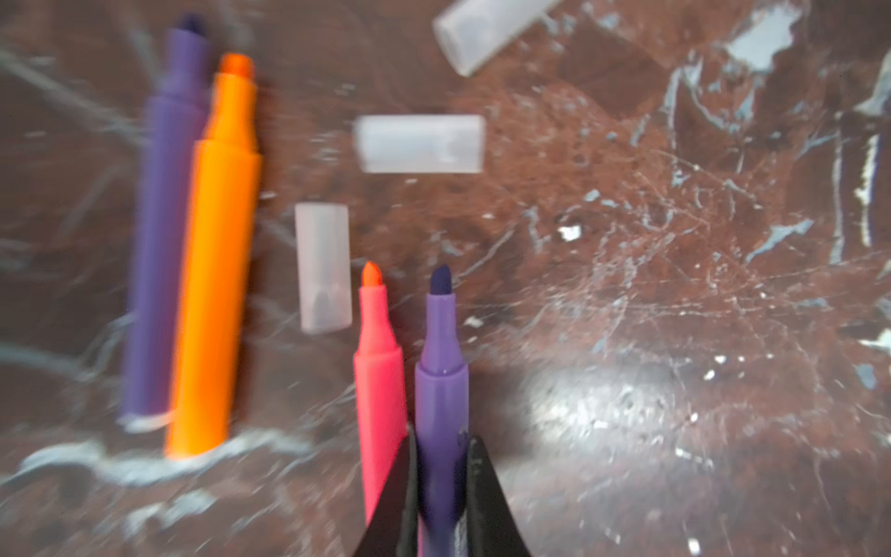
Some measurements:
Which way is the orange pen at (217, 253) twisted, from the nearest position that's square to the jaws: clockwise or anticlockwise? clockwise
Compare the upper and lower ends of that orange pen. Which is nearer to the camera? the upper end
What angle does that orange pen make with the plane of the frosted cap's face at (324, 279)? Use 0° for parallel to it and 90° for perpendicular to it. 3 degrees
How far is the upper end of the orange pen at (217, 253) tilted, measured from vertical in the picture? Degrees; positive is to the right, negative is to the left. 7
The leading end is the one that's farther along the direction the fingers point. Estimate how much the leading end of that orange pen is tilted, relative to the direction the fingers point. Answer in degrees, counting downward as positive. -69
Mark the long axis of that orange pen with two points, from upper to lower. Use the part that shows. (241, 54) and (193, 456)
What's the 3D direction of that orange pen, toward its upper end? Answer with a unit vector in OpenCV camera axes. [0.19, -0.98, -0.10]
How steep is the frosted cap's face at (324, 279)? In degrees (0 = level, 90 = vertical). 3 degrees
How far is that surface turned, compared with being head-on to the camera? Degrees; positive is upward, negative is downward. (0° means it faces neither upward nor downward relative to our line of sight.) -10
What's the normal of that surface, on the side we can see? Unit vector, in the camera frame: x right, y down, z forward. [-0.02, 0.15, -0.99]
